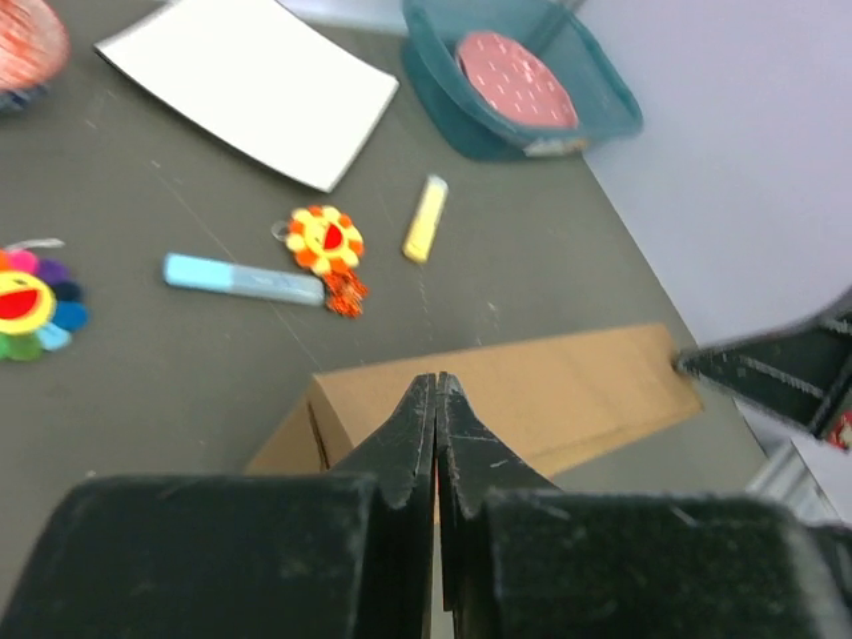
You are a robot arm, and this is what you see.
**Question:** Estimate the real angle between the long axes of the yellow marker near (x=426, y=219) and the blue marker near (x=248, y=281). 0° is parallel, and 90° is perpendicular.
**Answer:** 66°.

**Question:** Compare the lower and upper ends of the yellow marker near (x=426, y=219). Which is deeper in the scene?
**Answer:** Upper.

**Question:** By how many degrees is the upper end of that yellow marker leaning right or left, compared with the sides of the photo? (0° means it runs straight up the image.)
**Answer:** Right by 18°.

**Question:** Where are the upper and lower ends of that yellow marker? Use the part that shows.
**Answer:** (x=440, y=177) and (x=413, y=261)

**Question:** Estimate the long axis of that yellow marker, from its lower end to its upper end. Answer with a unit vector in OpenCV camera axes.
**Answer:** [0.21, -0.77, 0.60]

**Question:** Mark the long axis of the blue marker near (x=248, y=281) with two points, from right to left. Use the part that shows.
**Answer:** (x=325, y=292) and (x=163, y=268)

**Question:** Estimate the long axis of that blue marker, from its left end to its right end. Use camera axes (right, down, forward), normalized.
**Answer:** [0.84, 0.11, 0.54]

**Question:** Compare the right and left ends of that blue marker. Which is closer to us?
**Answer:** Left.

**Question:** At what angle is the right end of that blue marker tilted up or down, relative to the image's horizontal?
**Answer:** Down by 8°.

